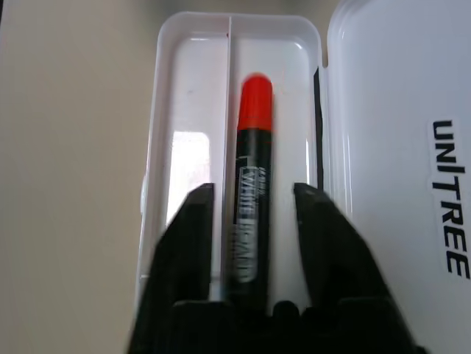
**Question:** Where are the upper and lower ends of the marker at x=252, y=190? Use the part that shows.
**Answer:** x=254, y=74 and x=249, y=311

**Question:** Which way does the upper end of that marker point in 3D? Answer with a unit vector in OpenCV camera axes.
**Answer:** [0.03, -0.98, 0.21]

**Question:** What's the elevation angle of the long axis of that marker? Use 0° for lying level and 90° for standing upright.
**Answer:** 1 degree

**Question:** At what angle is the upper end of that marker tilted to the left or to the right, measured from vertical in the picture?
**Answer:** 1 degree right

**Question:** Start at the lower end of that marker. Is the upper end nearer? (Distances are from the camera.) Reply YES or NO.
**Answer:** NO

